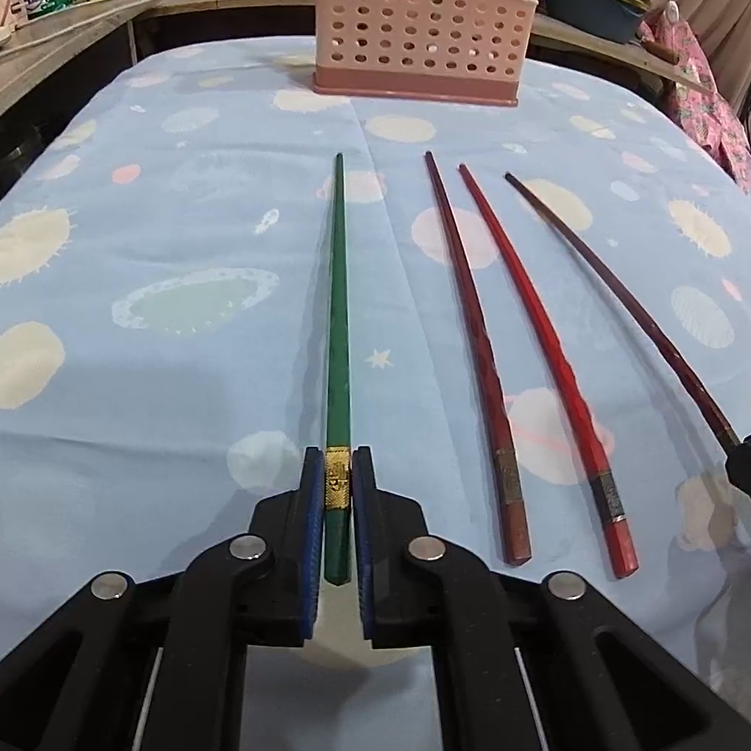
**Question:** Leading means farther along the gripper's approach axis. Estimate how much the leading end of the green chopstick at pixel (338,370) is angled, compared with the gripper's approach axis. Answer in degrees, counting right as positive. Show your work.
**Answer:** Ends: upper (338,153); lower (337,586)
Axis, lower to upper (right, down, forward): (-0.05, -0.77, 0.63)
Fingers: (-0.09, -0.34, 0.94)
Result: 0

